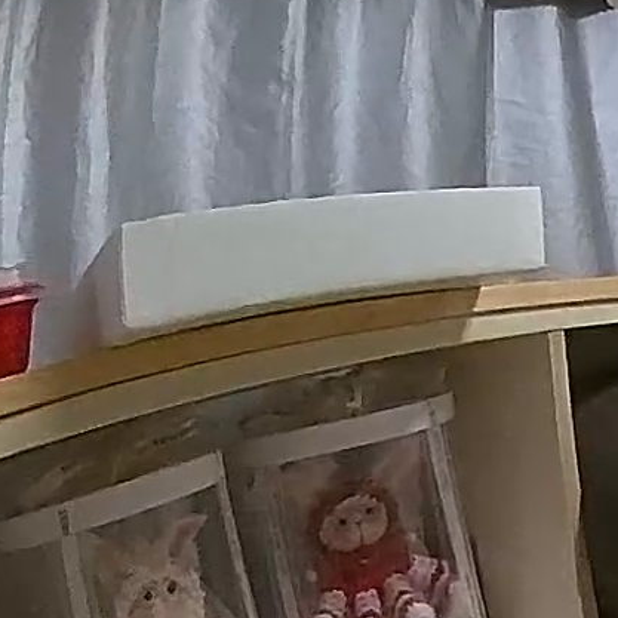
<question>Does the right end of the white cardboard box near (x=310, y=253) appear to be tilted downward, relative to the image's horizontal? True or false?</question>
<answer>false</answer>
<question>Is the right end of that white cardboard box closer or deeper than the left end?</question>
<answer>deeper</answer>
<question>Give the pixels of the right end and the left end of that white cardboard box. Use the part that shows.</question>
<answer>(x=545, y=231) and (x=82, y=296)</answer>
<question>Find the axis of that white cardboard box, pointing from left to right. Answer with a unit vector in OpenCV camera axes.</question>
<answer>(0.92, -0.11, 0.37)</answer>
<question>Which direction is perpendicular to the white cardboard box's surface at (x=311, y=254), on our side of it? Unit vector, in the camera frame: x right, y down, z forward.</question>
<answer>(0.38, 0.07, -0.92)</answer>
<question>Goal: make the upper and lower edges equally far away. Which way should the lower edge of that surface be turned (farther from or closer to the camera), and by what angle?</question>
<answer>turn it 1 degree closer to the camera</answer>
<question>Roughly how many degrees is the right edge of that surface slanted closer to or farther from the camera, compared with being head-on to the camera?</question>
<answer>22 degrees farther</answer>
